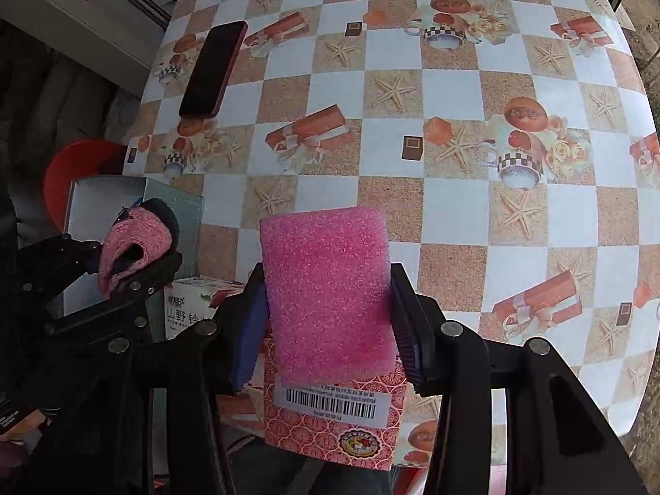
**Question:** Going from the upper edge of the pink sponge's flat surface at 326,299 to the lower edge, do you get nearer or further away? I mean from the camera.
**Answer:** further away

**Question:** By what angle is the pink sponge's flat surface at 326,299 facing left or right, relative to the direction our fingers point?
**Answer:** 1 degree right

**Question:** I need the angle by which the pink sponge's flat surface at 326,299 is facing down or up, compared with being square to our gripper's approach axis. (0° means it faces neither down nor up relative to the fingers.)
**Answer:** 21 degrees up

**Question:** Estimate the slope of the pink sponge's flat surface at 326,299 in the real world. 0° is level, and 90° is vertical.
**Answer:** 19 degrees

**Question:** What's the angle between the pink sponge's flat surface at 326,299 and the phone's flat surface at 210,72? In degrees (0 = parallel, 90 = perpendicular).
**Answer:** 18 degrees

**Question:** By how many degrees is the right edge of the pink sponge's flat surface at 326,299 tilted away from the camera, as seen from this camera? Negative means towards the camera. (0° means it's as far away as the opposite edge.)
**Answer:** 1

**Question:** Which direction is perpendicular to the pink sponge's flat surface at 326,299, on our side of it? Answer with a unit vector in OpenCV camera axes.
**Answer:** x=0.03, y=0.08, z=-1.00

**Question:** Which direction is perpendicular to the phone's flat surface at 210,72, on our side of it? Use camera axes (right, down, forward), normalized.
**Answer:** x=-0.27, y=0.00, z=-0.96

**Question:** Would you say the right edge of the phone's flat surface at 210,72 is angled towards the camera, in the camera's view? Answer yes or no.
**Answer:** yes

